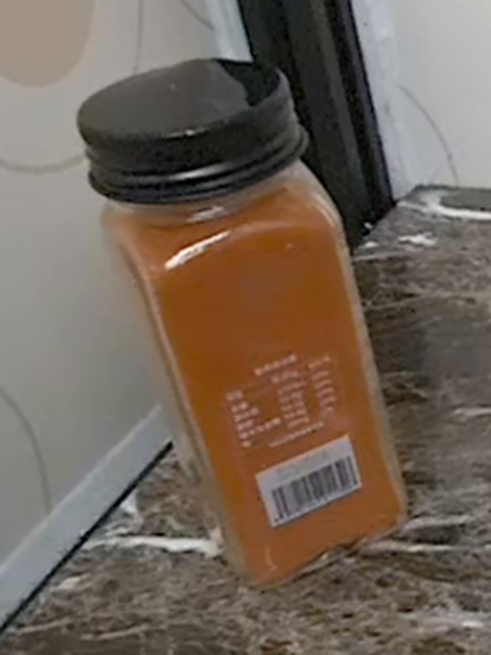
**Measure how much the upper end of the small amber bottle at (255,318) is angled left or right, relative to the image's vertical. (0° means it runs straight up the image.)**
17° left

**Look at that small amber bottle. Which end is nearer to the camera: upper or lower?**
Upper

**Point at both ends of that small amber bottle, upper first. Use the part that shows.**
(176,63) and (329,559)

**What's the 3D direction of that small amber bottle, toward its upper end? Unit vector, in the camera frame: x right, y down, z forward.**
[-0.27, -0.88, -0.39]

